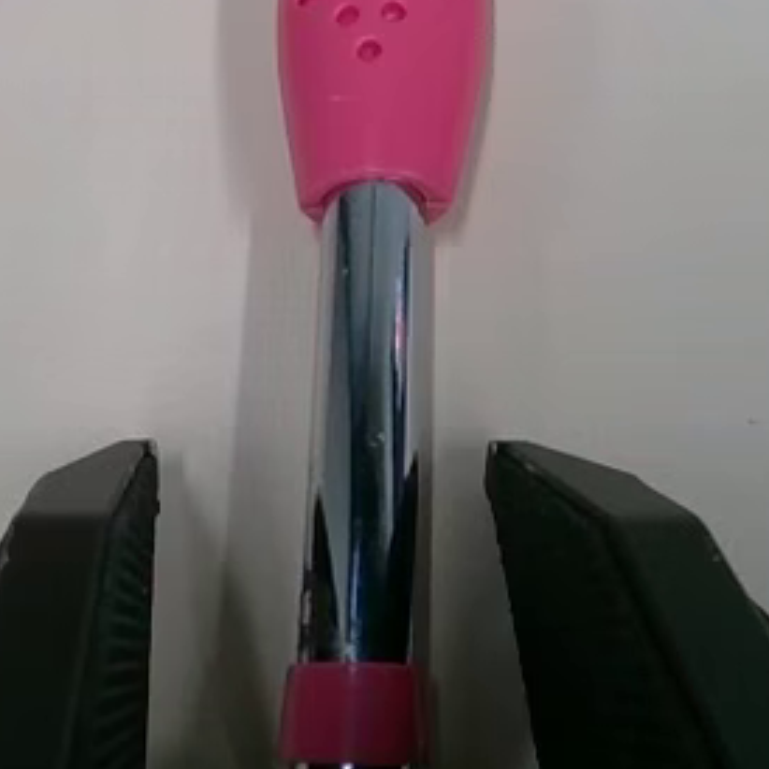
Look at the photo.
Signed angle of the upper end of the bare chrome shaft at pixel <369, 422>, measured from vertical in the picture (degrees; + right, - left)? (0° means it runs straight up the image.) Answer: 1
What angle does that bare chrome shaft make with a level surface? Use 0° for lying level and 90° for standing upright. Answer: 0°
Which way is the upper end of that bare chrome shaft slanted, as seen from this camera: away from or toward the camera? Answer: Away
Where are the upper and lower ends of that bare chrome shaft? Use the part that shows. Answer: <373, 183> and <364, 663>
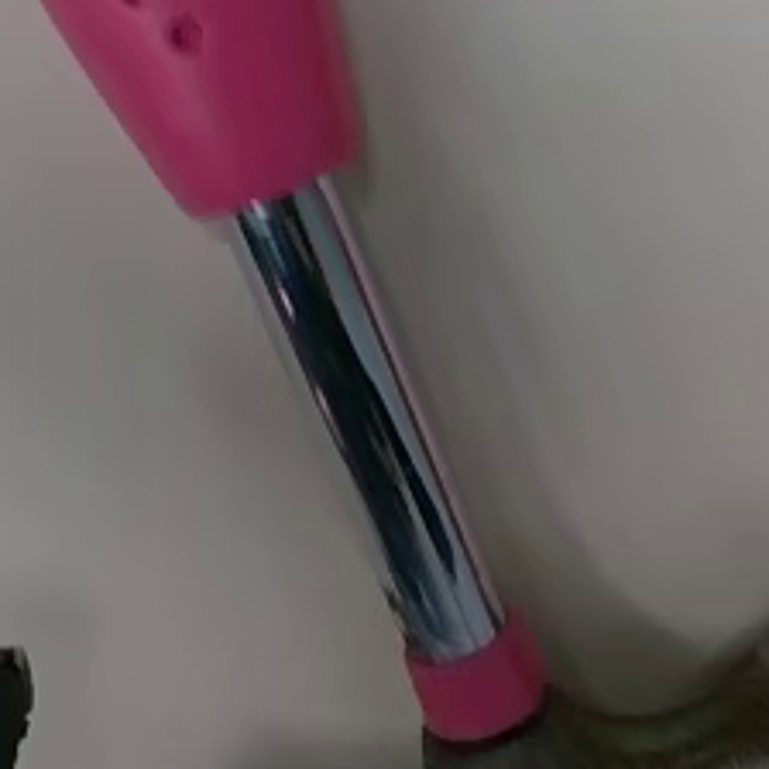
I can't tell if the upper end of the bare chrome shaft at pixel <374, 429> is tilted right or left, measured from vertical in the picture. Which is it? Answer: Left
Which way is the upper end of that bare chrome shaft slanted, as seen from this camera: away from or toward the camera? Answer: Toward
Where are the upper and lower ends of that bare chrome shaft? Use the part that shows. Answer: <276, 195> and <469, 656>
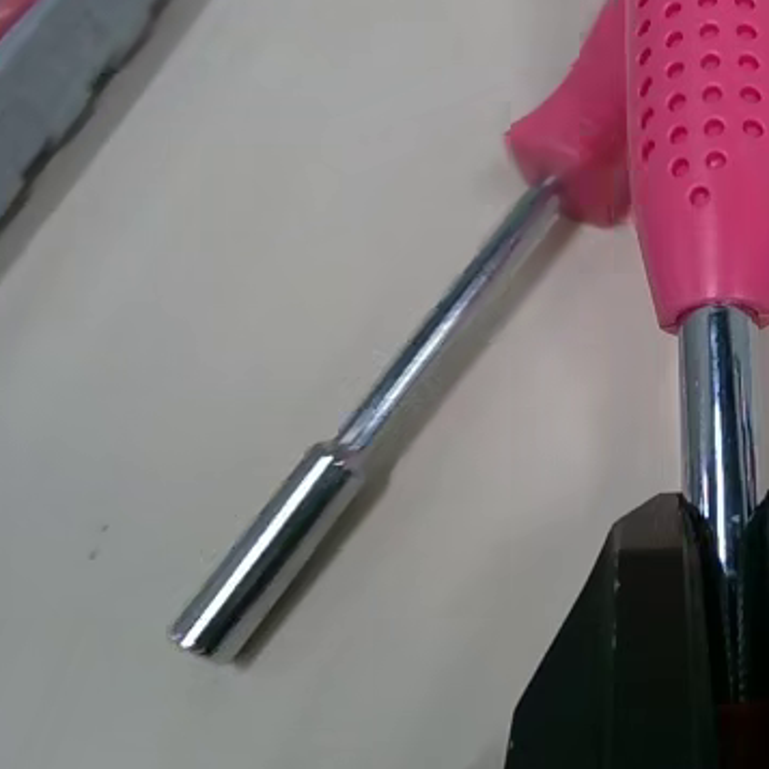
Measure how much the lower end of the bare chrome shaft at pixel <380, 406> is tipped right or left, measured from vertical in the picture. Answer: Left by 38°
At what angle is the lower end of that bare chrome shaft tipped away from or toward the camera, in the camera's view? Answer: Toward by 10°
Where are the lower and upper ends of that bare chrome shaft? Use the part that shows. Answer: <190, 651> and <555, 184>
